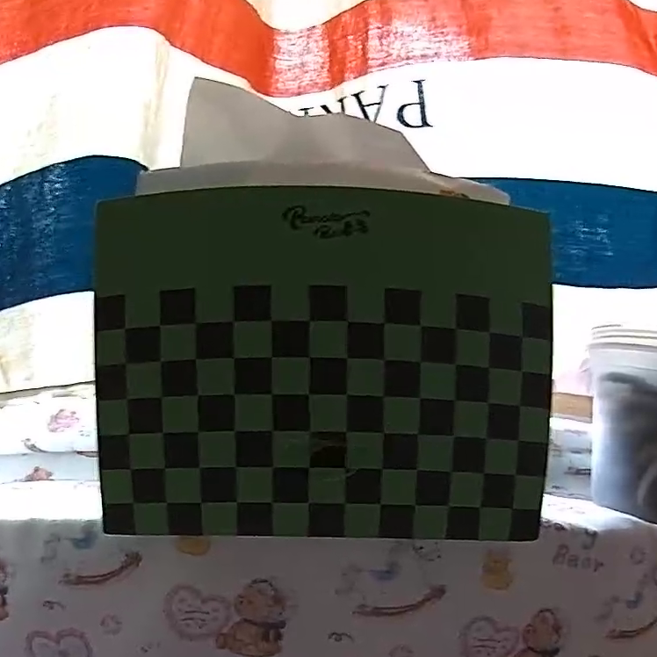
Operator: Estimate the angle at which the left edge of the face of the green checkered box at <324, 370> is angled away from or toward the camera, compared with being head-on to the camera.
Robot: 3° toward
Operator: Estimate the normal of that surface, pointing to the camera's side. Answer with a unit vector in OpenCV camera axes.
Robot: [0.06, -0.09, -0.99]
